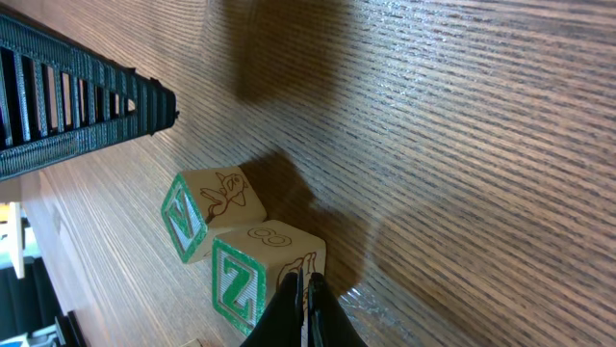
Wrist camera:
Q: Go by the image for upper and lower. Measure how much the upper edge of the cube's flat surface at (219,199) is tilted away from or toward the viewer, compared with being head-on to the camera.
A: 37° away
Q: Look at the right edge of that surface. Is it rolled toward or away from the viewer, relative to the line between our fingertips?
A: away
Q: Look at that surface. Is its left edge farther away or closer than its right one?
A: closer
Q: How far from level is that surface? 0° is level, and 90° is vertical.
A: 87°
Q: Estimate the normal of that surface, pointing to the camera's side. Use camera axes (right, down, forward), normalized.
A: [0.51, -0.62, -0.60]
